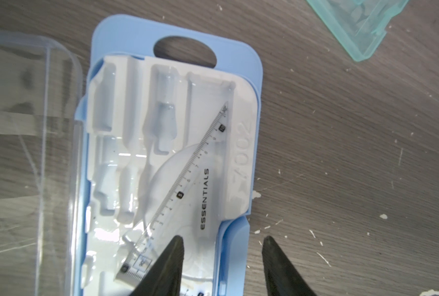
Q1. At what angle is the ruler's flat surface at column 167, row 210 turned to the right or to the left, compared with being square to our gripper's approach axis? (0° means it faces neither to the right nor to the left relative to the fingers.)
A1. Right by 10 deg

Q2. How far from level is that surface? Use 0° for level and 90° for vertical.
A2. 4 deg

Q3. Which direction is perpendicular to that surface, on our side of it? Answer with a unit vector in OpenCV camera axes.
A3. (0.09, 0.01, -1.00)

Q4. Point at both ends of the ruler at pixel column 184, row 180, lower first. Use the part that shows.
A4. column 122, row 282 and column 229, row 105

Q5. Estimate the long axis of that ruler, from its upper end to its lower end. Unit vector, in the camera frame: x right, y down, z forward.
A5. (-0.54, 0.84, -0.05)

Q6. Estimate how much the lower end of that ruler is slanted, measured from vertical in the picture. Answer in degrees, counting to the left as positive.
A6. 31

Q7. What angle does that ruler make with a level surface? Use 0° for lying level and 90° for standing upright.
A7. 1 deg

